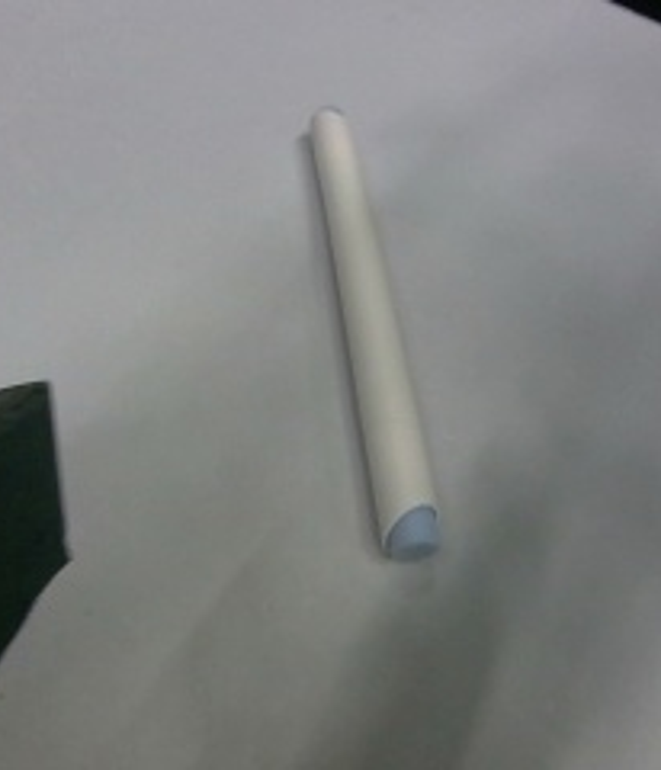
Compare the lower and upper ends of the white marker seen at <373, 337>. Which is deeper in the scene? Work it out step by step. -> Ends: upper <327, 109>; lower <417, 558>
Axis, lower to upper (right, down, forward): [-0.12, -0.82, 0.57]
Result: the upper end
